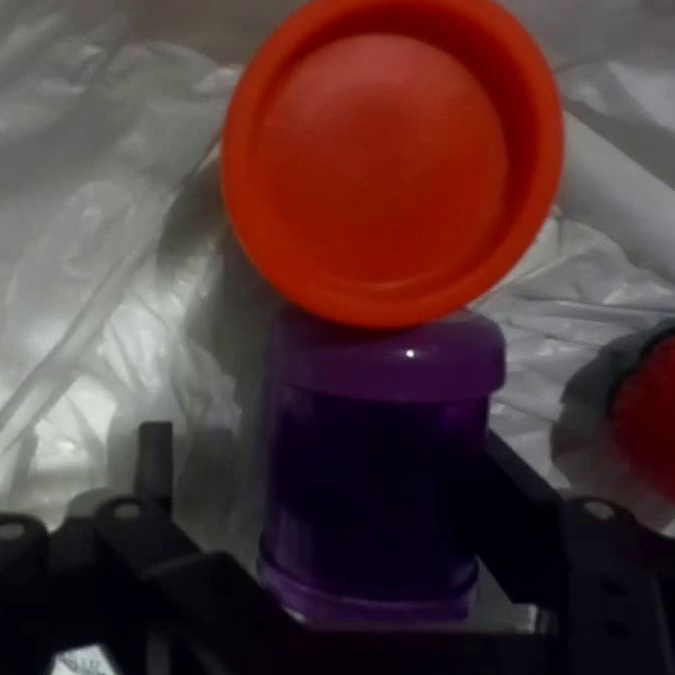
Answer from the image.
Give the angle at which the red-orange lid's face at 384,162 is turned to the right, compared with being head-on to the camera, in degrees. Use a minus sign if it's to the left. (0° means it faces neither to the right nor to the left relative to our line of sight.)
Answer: 11
